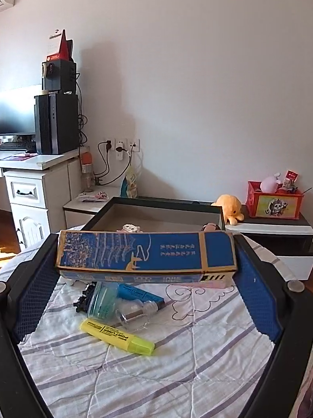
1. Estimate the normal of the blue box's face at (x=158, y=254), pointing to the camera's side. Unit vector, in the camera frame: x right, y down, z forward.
x=0.02, y=-0.58, z=-0.81
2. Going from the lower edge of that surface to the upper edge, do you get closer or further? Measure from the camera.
further
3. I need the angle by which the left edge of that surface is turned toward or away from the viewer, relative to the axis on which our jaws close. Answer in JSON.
{"direction": "away", "degrees": 1}
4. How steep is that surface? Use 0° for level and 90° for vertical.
31 degrees
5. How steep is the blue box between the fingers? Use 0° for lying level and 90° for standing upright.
1 degree
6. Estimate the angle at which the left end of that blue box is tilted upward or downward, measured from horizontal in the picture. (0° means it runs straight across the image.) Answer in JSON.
{"direction": "none", "degrees": 0}
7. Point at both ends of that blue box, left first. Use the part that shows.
(x=56, y=254) and (x=235, y=255)
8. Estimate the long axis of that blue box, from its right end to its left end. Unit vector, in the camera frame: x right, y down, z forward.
x=-1.00, y=0.00, z=-0.03
